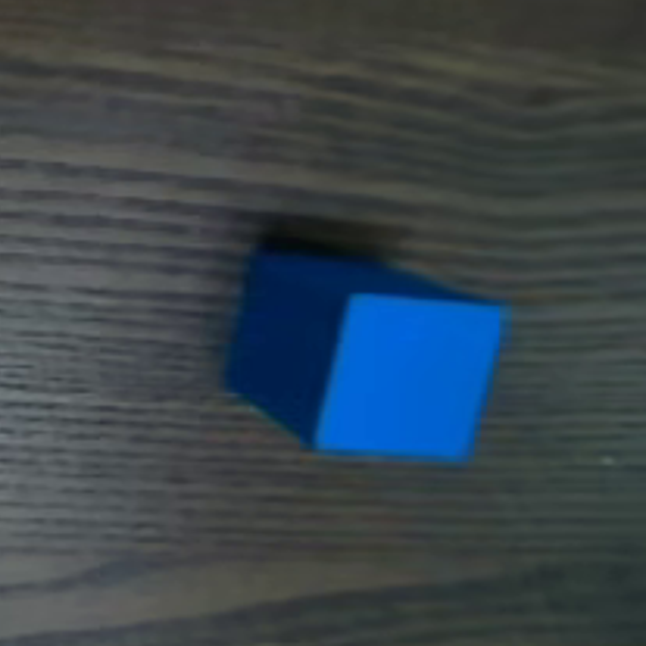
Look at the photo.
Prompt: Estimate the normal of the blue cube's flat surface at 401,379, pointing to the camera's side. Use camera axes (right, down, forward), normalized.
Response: x=0.55, y=0.28, z=-0.78

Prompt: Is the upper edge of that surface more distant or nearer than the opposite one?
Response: Nearer

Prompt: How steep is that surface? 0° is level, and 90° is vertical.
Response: 1°

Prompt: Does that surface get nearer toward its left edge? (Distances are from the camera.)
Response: Yep

